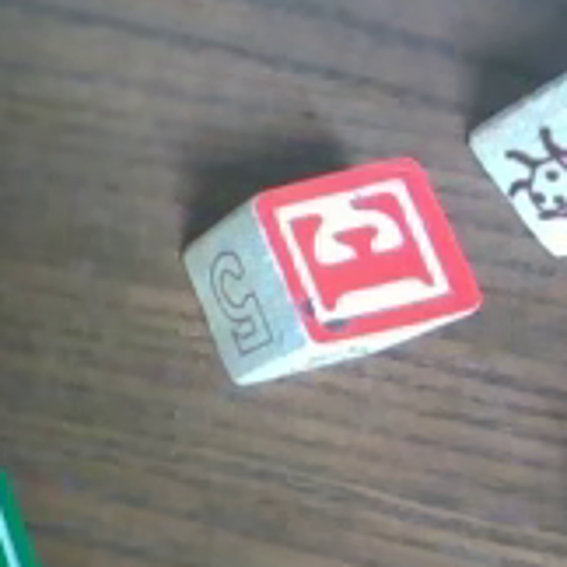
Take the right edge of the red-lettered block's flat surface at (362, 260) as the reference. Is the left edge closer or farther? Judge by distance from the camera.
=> Closer.
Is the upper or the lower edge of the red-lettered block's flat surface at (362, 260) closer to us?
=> Lower.
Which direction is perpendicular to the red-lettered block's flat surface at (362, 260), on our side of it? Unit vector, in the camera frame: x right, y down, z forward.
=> x=0.42, y=-0.29, z=-0.86
